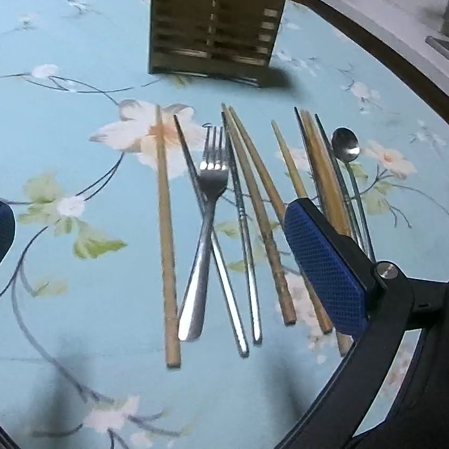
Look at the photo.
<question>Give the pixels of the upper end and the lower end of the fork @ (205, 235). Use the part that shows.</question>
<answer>(217, 126) and (187, 341)</answer>
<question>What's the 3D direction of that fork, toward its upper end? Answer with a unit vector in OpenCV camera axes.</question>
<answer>x=0.06, y=-0.81, z=0.58</answer>
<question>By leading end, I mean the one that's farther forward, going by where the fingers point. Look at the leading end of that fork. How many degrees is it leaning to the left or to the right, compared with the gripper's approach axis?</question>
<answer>Right by 14°.</answer>
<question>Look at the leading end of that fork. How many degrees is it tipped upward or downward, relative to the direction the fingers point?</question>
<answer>Up by 20°.</answer>
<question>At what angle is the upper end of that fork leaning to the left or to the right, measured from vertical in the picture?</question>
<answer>Right by 8°.</answer>
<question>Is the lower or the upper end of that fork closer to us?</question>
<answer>Lower.</answer>
